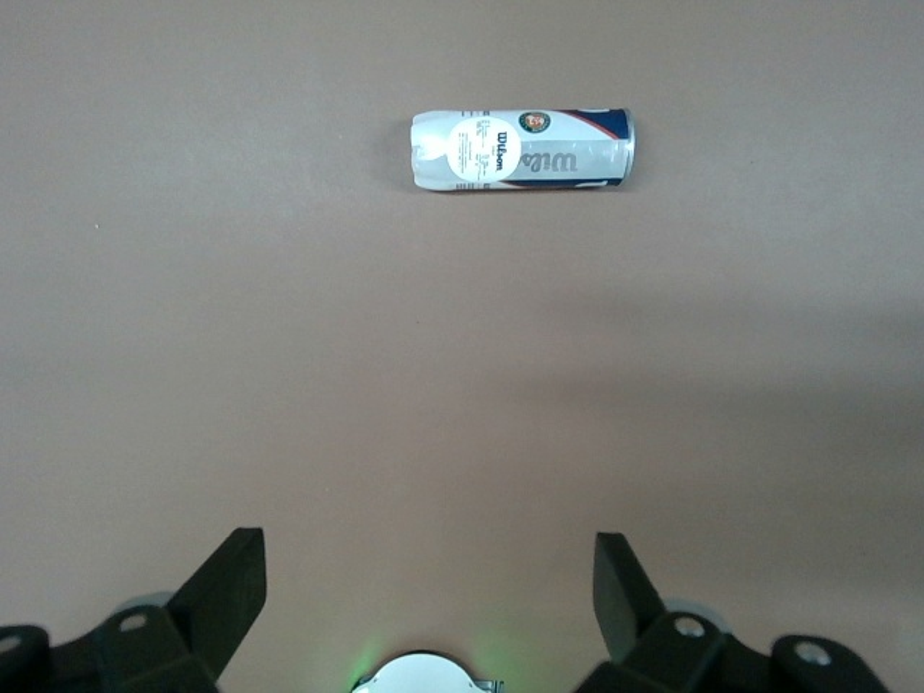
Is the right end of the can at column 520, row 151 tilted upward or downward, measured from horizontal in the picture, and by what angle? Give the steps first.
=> Ends: right column 634, row 148; left column 411, row 153
Result: 1 deg up
